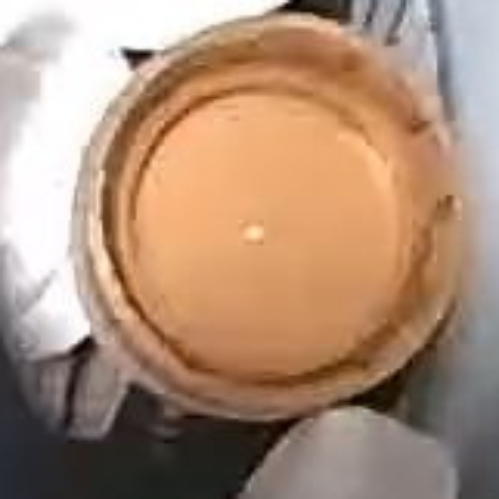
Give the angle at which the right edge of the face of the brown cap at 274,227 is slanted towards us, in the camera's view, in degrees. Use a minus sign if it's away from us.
-1
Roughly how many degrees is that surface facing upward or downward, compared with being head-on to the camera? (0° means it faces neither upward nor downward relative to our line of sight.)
Upward by 8°.
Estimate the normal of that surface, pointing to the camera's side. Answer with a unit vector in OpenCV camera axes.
x=0.00, y=-0.14, z=-0.99
